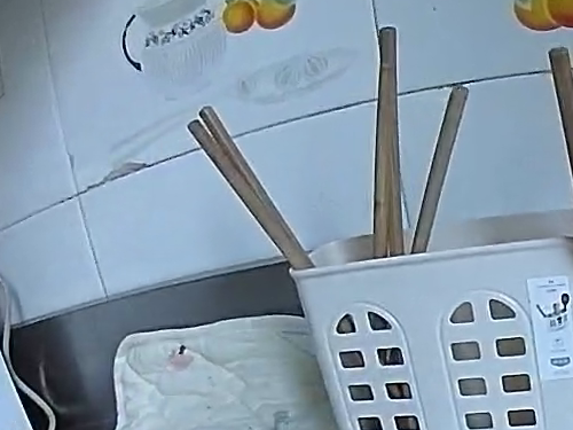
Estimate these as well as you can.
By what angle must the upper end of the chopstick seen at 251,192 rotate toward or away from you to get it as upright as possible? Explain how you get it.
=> Ends: upper 196,114; lower 307,270
Axis, lower to upper (right, down, forward): x=-0.58, y=-0.81, z=0.02
Up: x=-0.25, y=-0.96, z=-0.12
Result: Turn it 9° toward me
